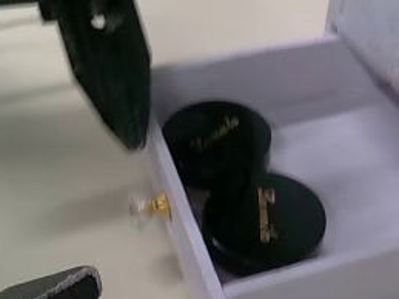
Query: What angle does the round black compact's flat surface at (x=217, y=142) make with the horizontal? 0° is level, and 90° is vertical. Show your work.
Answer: Normal (right, down, forward): x=-0.02, y=-0.66, z=-0.75
Up: x=0.00, y=-0.73, z=-0.68
Result: 6°
